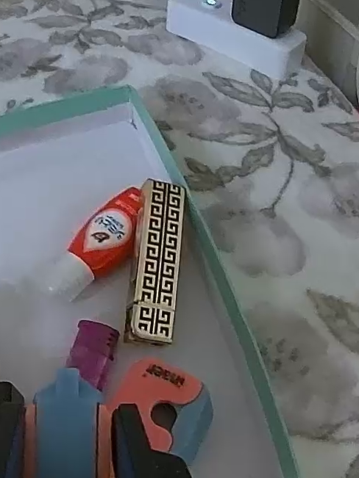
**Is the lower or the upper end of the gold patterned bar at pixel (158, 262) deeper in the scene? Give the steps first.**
Ends: upper (166, 180); lower (147, 343)
Axis, lower to upper (right, down, forward): [0.09, -0.92, 0.39]
Result: upper

